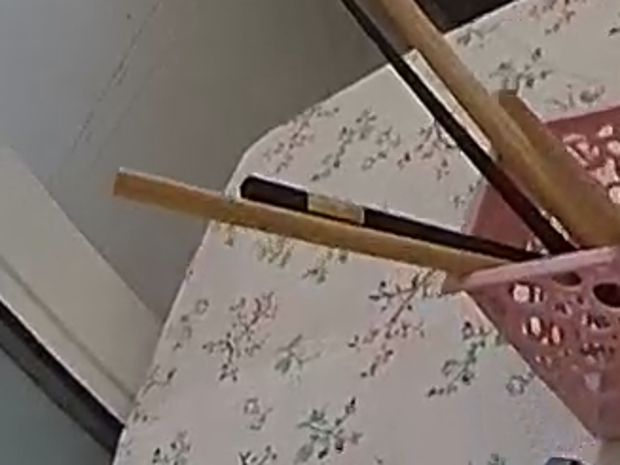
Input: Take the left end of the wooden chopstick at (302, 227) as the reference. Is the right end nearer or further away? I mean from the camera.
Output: further away
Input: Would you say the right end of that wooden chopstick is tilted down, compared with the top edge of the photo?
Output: yes
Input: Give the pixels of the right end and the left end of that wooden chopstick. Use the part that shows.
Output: (496, 269) and (112, 181)
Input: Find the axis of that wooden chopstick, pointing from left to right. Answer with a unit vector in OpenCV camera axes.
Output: [0.92, 0.18, 0.35]
